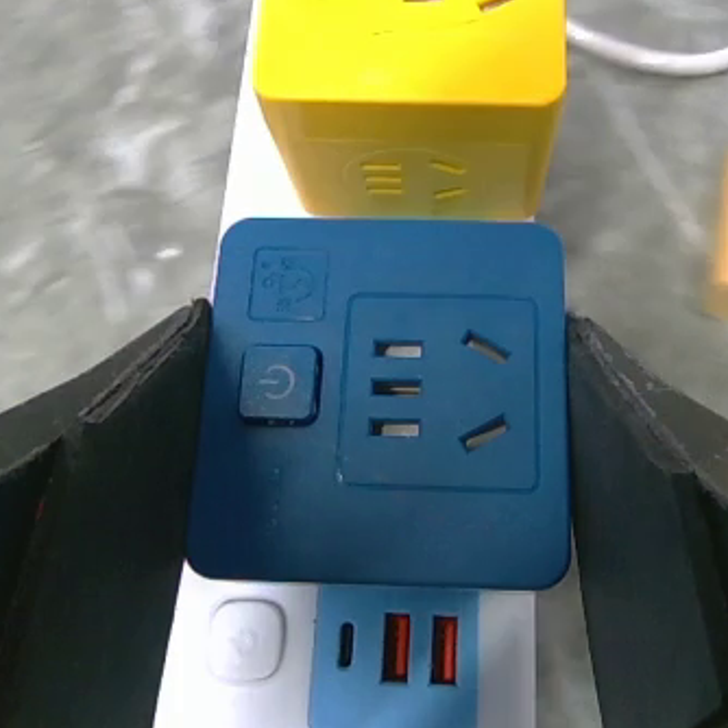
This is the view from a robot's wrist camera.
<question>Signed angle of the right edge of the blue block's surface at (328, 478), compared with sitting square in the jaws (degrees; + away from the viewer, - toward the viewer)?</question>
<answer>-2</answer>
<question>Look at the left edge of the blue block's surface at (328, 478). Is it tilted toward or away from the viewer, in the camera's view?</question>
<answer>Away.</answer>
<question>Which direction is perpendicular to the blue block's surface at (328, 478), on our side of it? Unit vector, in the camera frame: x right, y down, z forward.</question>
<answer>x=-0.10, y=-0.22, z=-0.97</answer>
